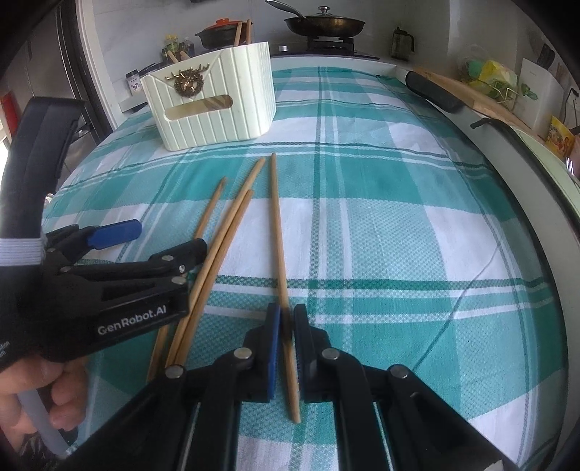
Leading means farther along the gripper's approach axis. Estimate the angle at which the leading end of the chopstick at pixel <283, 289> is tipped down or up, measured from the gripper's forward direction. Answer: 40 degrees up.
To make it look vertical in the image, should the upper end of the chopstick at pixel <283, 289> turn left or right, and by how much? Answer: Turn it 5 degrees right.
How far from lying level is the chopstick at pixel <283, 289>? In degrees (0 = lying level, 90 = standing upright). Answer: 1 degree.
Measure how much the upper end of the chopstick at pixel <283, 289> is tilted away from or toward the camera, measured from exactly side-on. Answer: 39 degrees away.
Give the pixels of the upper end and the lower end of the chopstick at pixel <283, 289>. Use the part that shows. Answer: <271, 153> and <296, 423>
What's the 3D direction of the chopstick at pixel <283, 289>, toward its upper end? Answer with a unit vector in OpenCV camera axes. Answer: (-0.10, -0.77, 0.63)
